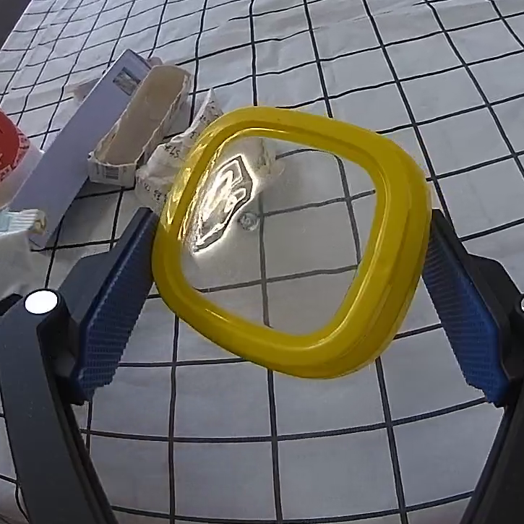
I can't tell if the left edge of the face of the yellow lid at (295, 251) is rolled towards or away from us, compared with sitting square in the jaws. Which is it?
Away

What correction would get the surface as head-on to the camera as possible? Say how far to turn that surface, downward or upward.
Turn it down by 27 degrees

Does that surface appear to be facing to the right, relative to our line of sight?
No

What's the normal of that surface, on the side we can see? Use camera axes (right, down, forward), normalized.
(-0.28, -0.42, -0.86)

